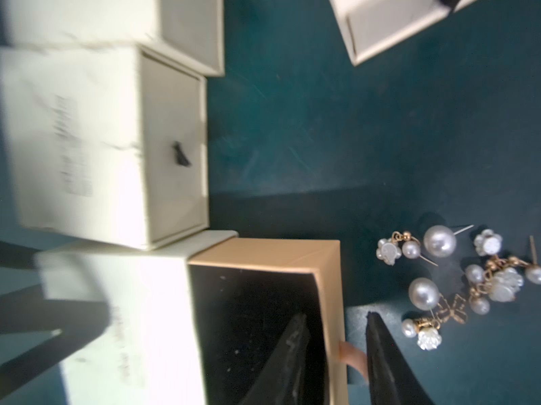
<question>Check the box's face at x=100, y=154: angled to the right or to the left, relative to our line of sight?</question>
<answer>To the left.</answer>
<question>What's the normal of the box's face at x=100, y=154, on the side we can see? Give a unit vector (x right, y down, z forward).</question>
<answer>x=-0.41, y=0.15, z=-0.90</answer>
